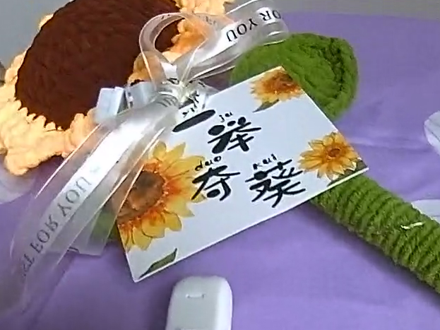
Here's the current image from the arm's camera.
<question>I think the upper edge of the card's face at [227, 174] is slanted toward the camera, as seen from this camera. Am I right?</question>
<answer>no</answer>
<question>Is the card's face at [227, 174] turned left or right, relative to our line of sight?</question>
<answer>left</answer>
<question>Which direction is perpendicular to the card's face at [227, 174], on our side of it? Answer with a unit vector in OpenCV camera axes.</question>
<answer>(-0.29, -0.63, -0.72)</answer>
